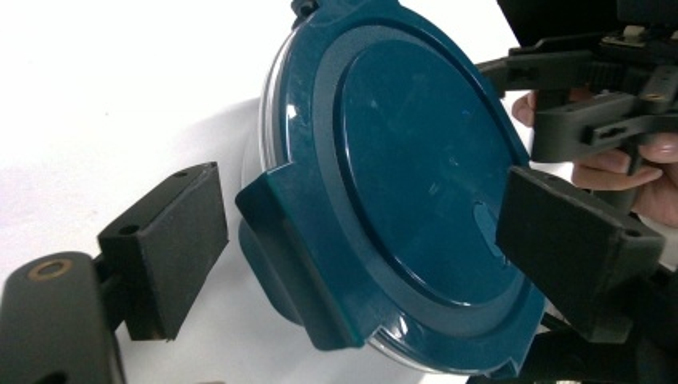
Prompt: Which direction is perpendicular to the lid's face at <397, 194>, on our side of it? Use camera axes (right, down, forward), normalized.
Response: [0.58, -0.30, -0.75]

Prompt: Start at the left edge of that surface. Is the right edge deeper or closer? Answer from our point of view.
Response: Deeper.

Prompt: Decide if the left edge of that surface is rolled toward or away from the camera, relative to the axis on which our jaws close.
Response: Toward.

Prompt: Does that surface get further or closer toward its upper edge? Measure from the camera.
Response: Further.

